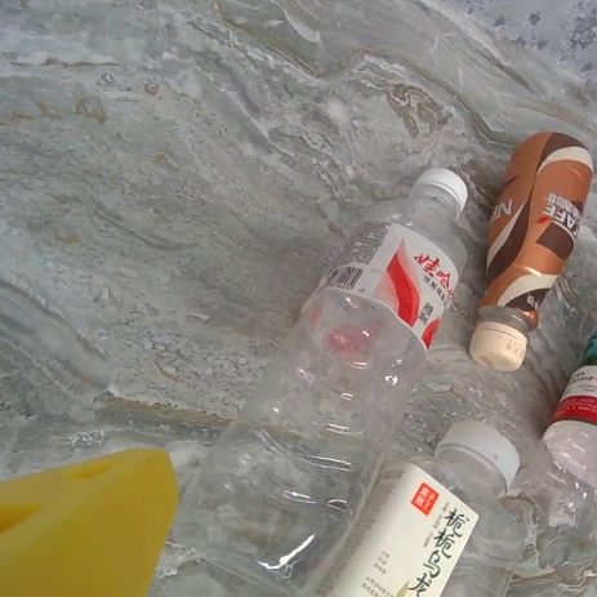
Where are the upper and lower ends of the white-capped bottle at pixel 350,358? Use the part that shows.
448,169 and 238,576
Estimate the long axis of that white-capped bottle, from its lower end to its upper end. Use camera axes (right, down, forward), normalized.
x=0.47, y=-0.76, z=0.44
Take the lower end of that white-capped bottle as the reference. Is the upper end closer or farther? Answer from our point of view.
farther
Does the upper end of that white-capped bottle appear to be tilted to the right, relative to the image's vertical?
yep
